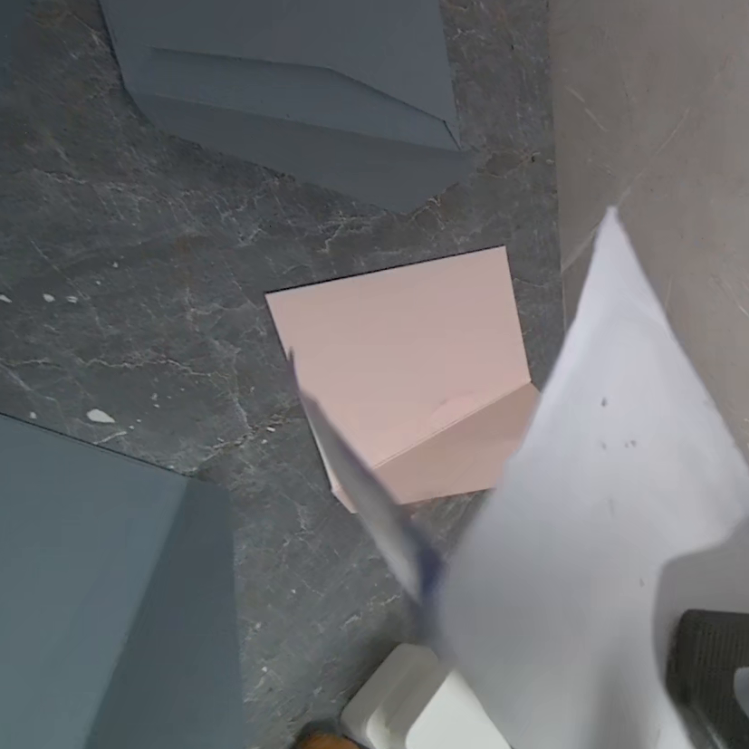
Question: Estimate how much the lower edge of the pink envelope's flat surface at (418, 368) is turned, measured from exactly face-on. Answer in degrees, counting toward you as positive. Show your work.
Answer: Normal (right, down, forward): x=0.69, y=-0.02, z=-0.72
Result: 2

